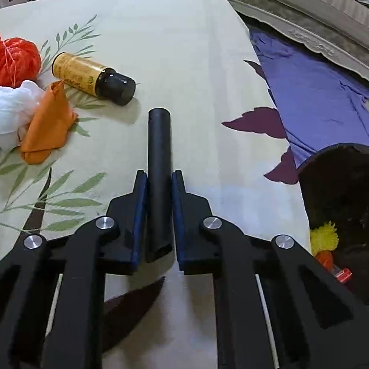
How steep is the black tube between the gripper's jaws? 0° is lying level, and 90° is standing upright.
1°
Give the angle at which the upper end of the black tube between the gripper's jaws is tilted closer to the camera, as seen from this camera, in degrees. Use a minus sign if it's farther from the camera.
-27
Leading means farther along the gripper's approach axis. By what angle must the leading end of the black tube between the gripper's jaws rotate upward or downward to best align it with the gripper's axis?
turn it 36° downward
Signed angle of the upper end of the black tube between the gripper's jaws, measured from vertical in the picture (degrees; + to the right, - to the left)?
-1
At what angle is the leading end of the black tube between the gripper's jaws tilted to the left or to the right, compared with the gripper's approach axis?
1° to the left
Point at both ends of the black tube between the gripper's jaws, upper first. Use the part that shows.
(158, 107) and (160, 262)
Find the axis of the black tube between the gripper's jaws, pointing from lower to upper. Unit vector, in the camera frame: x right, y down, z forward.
x=-0.07, y=-0.91, z=0.40
